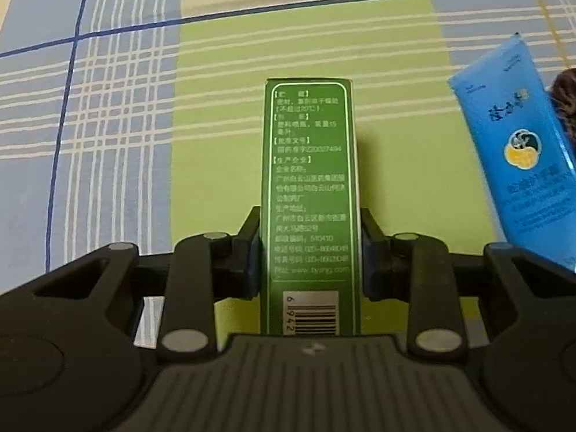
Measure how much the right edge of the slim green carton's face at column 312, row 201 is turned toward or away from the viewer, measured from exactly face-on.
toward the viewer by 1 deg

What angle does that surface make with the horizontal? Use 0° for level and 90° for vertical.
3 deg

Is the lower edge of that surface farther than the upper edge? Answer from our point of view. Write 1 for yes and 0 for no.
0

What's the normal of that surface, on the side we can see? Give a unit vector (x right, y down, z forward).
[-0.07, -0.18, -0.98]

